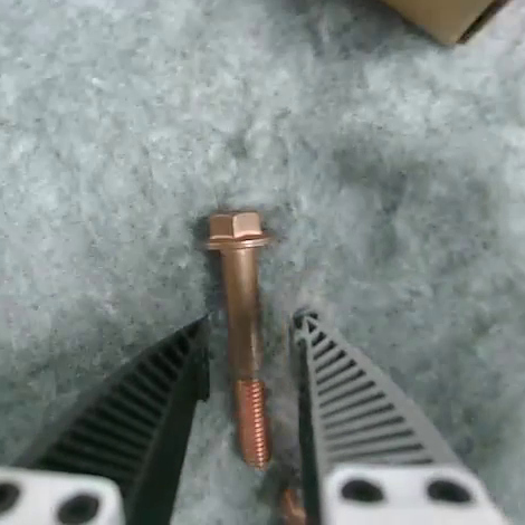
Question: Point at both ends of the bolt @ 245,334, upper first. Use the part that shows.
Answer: 236,211 and 254,469

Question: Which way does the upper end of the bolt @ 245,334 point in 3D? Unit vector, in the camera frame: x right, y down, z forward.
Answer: [-0.06, -0.99, -0.16]

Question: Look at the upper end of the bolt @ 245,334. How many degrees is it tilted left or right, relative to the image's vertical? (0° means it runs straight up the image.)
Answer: Left by 4°.

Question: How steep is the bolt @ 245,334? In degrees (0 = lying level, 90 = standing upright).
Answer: 7°.

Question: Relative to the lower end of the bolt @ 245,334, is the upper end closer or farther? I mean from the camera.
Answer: Closer.

